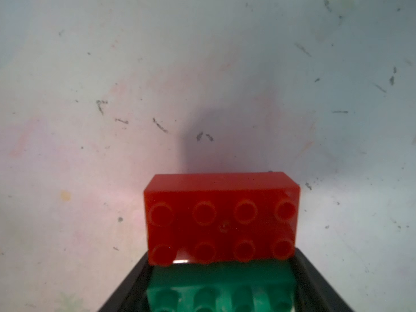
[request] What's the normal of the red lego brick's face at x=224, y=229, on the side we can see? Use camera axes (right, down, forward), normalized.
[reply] x=0.03, y=0.16, z=-0.99
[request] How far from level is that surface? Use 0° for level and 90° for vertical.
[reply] 8 degrees
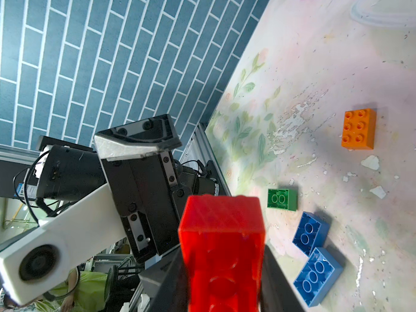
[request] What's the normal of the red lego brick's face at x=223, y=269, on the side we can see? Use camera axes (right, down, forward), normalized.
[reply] x=-0.09, y=0.32, z=-0.94
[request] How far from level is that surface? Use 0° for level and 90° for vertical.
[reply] 64 degrees
